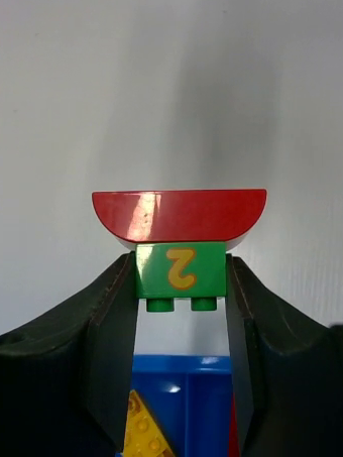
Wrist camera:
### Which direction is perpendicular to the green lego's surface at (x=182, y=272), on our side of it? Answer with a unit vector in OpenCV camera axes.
x=-0.03, y=-0.13, z=-0.99

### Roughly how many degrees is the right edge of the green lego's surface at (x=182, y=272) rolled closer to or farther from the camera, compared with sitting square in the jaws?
2° farther from the camera

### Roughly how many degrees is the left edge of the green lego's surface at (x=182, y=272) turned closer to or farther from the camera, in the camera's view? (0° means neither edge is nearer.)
0°

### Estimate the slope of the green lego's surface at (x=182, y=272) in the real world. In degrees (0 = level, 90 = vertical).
12°

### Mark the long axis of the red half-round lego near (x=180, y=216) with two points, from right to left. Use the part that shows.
(x=265, y=216) and (x=93, y=215)

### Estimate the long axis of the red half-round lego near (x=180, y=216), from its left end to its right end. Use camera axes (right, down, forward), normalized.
x=1.00, y=0.01, z=-0.04

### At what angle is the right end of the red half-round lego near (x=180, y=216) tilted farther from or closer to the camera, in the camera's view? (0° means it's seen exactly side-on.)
1° closer to the camera

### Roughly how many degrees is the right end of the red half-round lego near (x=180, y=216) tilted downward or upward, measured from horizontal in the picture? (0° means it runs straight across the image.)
1° downward

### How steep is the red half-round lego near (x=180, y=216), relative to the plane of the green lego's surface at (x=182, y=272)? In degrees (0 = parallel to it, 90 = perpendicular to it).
0°

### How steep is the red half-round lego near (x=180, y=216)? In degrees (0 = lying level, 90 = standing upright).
7°

